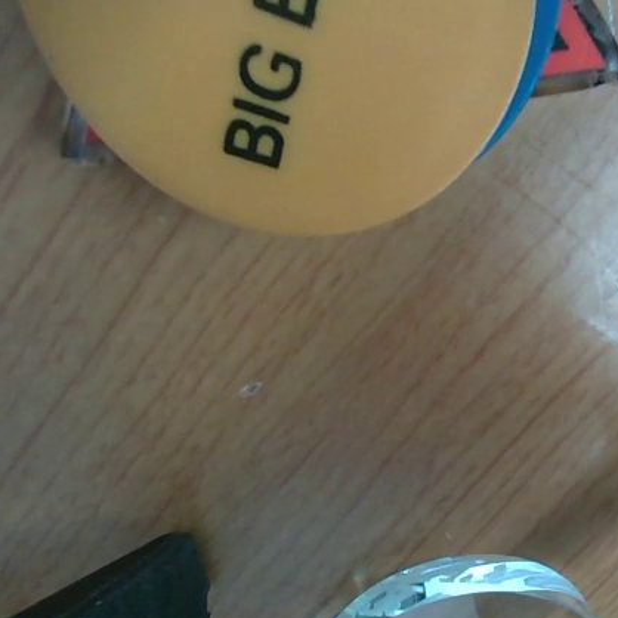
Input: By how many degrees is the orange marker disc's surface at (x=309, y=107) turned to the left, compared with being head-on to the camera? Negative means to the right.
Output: 3
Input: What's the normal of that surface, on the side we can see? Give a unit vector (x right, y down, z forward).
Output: x=-0.06, y=0.28, z=-0.96
